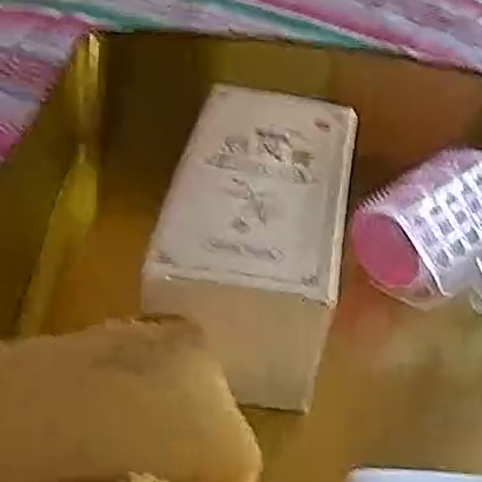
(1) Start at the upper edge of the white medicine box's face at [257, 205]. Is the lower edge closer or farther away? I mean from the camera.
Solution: Closer.
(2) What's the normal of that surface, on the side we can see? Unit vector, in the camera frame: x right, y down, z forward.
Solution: [0.10, -0.73, -0.68]
